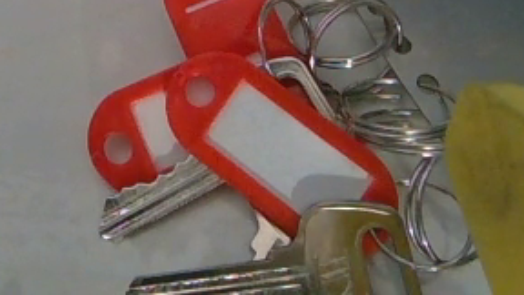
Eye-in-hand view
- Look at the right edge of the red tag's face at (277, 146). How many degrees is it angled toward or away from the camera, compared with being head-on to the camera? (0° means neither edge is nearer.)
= 5° away from the camera
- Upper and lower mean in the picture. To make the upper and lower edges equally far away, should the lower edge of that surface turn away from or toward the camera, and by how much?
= Turn it 1° away from the camera
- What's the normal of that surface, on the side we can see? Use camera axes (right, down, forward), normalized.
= x=0.07, y=-0.01, z=-1.00
